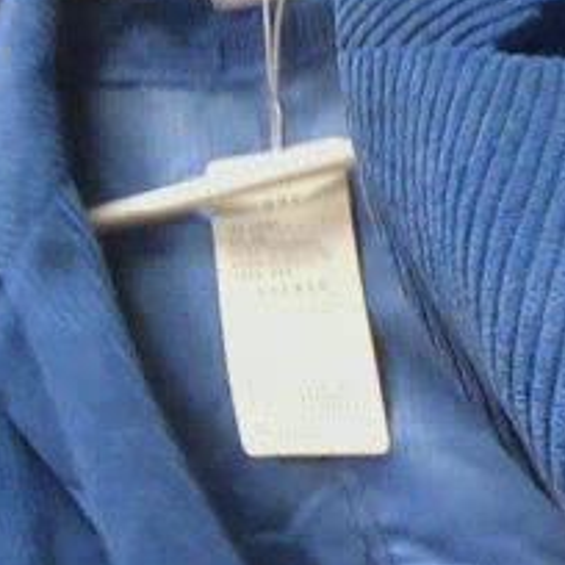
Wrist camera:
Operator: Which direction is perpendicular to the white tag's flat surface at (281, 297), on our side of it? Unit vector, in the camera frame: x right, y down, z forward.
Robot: [-0.52, 0.03, -0.85]
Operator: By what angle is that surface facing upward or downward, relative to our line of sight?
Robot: 3 degrees down
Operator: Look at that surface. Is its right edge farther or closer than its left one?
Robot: Closer
